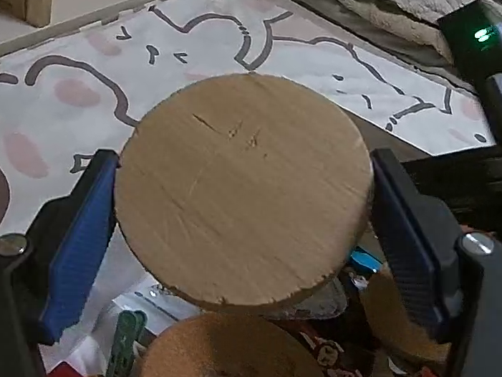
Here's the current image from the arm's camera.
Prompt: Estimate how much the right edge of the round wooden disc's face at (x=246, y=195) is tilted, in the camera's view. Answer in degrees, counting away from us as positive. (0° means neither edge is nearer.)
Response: -3

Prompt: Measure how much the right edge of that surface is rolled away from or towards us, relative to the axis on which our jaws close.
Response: towards by 4°

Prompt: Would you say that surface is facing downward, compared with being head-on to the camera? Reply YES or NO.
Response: NO

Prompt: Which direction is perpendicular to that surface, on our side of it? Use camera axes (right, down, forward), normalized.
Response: x=-0.04, y=-0.40, z=-0.92

